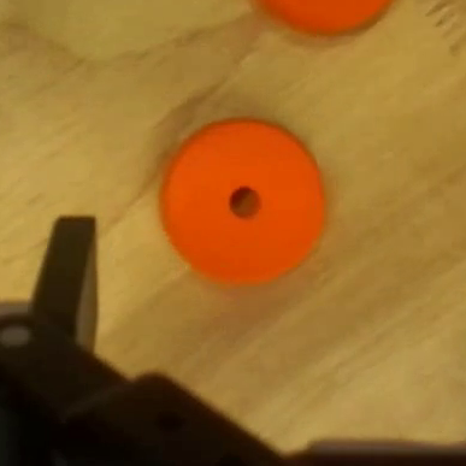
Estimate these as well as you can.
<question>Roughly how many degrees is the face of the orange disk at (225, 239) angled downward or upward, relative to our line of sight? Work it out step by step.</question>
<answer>Normal (right, down, forward): x=0.15, y=0.13, z=-0.98
Result: 8 deg down</answer>
